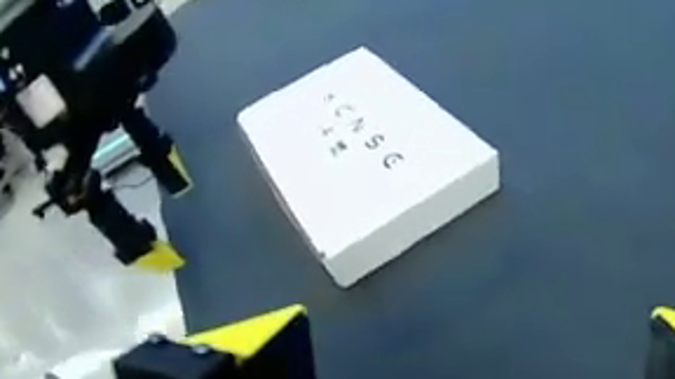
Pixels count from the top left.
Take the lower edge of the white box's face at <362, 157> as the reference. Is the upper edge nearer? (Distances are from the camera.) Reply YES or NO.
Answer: NO
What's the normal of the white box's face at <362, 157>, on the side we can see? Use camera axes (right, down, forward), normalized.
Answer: x=-0.30, y=-0.65, z=-0.70
